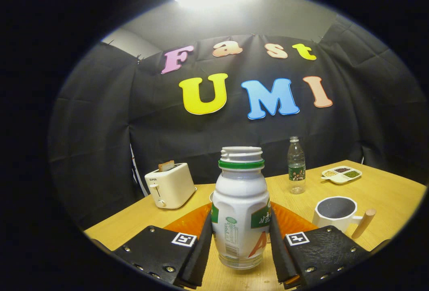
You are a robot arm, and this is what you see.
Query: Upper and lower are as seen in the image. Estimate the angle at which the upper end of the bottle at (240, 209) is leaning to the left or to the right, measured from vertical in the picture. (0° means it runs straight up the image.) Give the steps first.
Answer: Ends: upper (235, 146); lower (247, 269)
Result: To the left by 6 deg.
